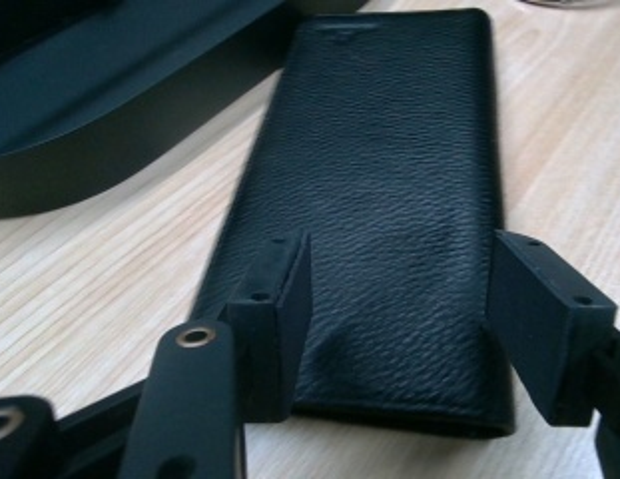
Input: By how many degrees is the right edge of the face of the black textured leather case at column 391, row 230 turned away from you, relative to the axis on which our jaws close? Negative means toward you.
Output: -5
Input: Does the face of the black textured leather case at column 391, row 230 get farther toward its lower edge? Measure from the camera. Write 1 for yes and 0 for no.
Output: 0
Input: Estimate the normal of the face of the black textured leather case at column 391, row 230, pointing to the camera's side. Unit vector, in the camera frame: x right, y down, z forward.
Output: [-0.19, -0.55, -0.81]
